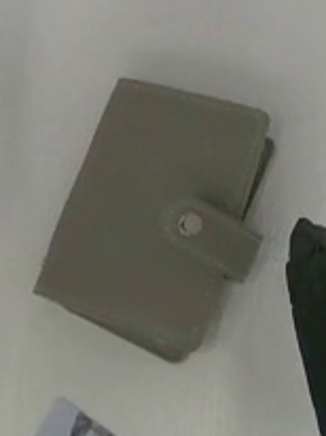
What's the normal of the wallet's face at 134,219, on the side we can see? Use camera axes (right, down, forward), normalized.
(-0.26, -0.18, -0.95)

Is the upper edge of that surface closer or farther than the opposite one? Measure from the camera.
farther

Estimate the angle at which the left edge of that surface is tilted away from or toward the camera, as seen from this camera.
17° away

